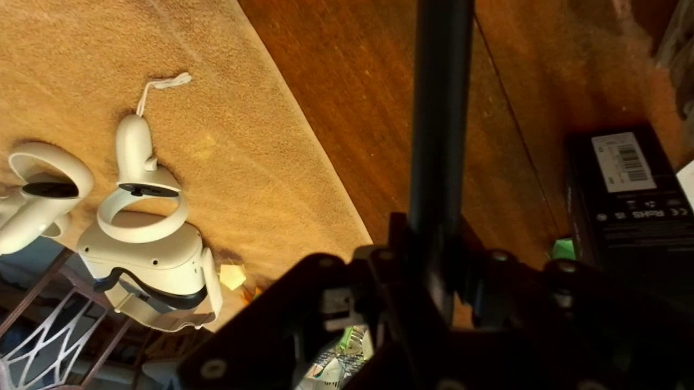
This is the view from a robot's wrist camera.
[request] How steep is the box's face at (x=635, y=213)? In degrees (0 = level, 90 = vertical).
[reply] 90°
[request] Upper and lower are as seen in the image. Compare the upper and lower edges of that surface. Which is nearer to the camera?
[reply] Lower
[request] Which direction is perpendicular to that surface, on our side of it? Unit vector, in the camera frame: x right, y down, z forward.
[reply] (-0.32, -0.67, -0.66)
